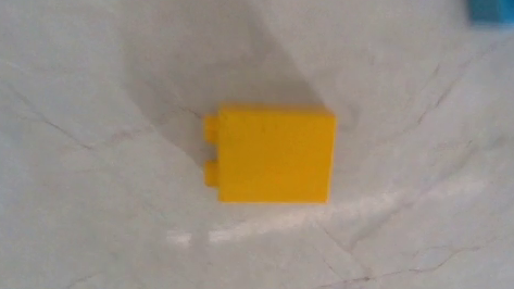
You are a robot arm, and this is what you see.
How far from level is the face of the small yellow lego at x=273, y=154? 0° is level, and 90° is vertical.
1°
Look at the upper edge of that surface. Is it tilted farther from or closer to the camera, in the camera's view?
closer
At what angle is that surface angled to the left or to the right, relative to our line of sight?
6° right
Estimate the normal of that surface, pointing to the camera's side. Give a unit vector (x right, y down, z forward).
(0.06, 0.28, -0.96)
